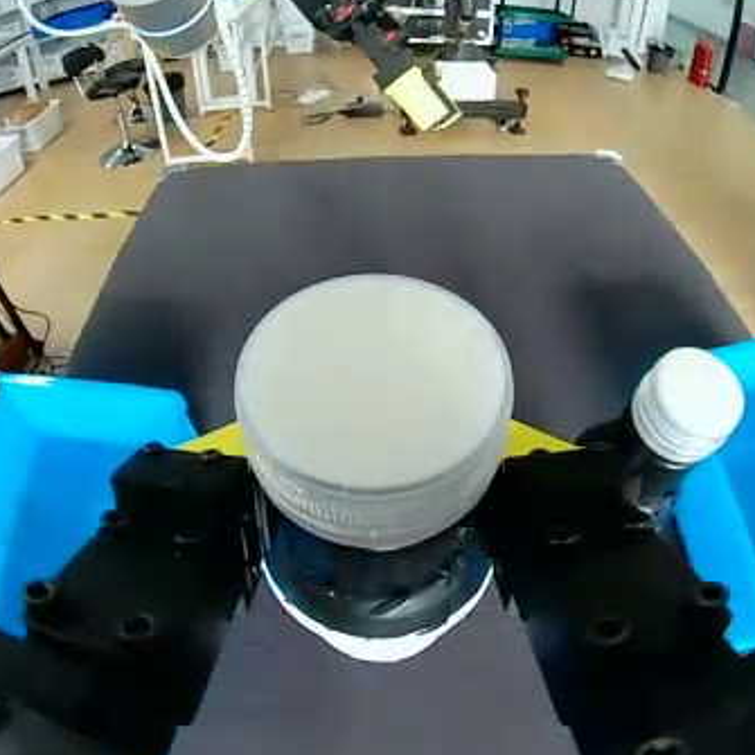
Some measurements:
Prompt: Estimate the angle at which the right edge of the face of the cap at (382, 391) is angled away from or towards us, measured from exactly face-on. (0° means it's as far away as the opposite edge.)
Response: towards by 1°

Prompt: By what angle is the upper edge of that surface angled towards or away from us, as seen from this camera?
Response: away by 25°

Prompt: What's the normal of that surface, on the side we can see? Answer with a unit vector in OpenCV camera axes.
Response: x=-0.03, y=-0.45, z=-0.89

